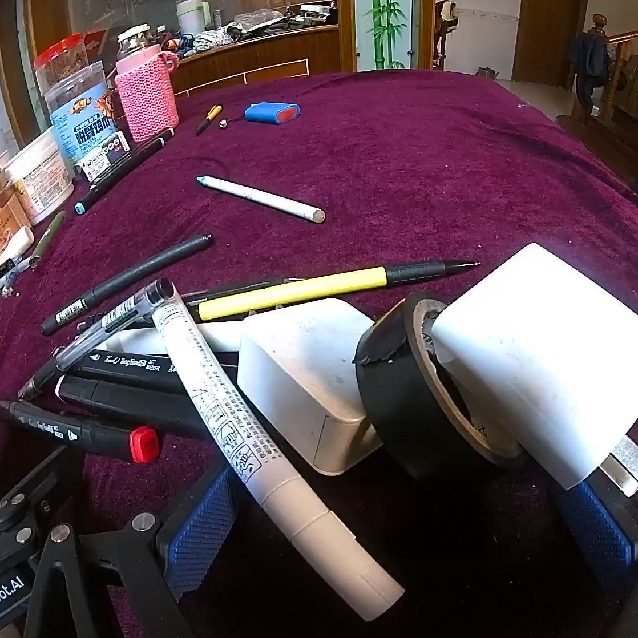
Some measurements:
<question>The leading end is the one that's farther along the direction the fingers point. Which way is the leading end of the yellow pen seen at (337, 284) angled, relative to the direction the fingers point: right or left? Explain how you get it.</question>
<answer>Ends: right (479, 264); left (198, 312)
Axis, left to right (right, down, forward): (0.98, -0.18, 0.01)
Fingers: (0.22, -0.19, 0.96)
Result: Right.</answer>
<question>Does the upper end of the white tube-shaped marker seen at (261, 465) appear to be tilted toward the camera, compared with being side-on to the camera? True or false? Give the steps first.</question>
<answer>Ends: upper (162, 301); lower (389, 606)
Axis, lower to upper (right, down, forward): (-0.59, -0.59, 0.54)
Result: False.</answer>
